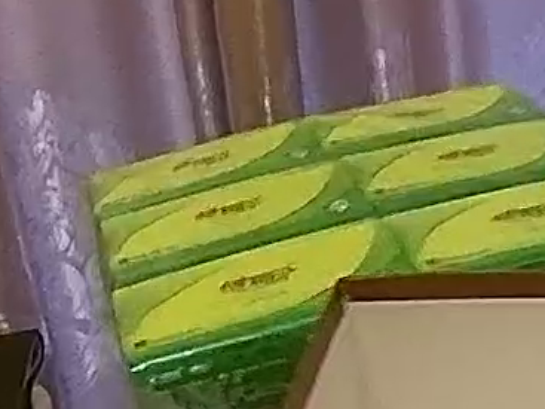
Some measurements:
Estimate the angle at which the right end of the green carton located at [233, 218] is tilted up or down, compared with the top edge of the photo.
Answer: up by 15 deg
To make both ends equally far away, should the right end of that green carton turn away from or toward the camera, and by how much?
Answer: turn it toward the camera by 7 deg
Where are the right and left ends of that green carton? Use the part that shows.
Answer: [365, 184] and [102, 257]
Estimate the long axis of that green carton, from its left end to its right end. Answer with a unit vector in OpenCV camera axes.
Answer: x=0.96, y=-0.23, z=0.16
